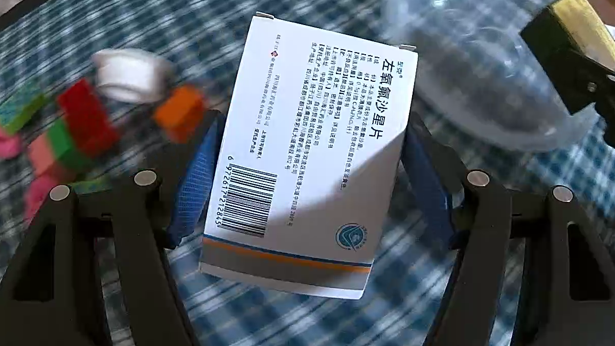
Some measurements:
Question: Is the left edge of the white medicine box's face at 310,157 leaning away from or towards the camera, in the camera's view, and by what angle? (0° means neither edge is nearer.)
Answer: Towards by 3°.

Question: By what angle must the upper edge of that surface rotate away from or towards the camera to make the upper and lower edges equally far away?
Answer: Turn it away from the camera by 3°.

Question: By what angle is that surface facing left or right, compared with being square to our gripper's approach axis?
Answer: Right by 3°.

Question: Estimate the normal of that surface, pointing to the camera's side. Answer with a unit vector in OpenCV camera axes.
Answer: (0.04, 0.09, -0.99)

